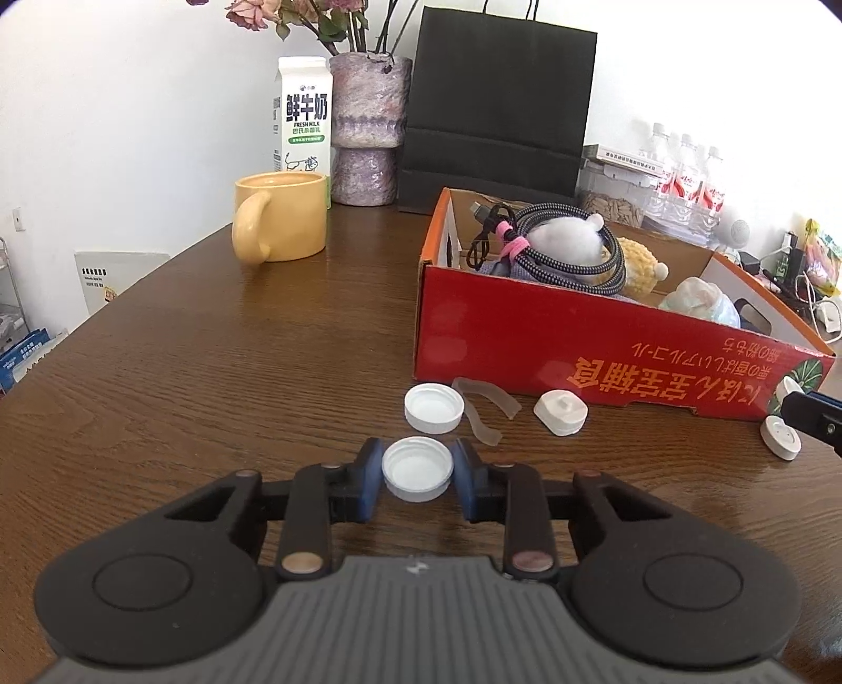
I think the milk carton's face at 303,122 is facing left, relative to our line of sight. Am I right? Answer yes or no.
No.
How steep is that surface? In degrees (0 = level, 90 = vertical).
89 deg.
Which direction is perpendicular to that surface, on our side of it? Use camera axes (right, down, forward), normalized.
[0.50, 0.49, -0.72]
